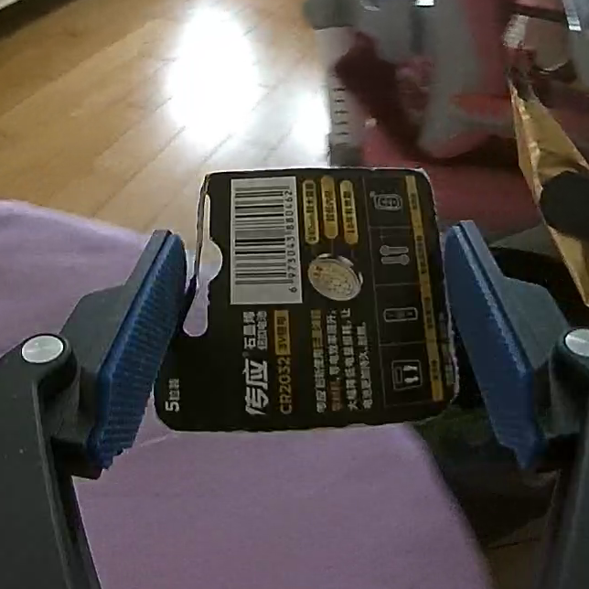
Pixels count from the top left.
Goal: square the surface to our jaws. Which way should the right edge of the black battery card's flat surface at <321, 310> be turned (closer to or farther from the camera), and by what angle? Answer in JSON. {"turn": "none", "degrees": 0}
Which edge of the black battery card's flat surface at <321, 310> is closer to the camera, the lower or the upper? The lower edge
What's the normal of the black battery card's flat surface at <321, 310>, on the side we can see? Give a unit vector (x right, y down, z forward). [-0.02, -0.25, -0.97]
